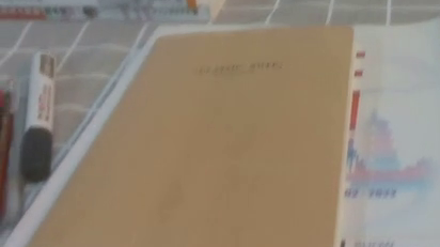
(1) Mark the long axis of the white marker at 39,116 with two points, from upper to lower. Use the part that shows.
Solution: 44,53 and 34,181
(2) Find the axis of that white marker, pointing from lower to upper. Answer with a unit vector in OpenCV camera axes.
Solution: [-0.17, -0.56, 0.81]
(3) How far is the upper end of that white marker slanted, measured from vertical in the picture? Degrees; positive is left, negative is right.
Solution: -4
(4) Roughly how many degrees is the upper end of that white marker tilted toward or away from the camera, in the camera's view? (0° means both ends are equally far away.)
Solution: Away by 57 degrees.
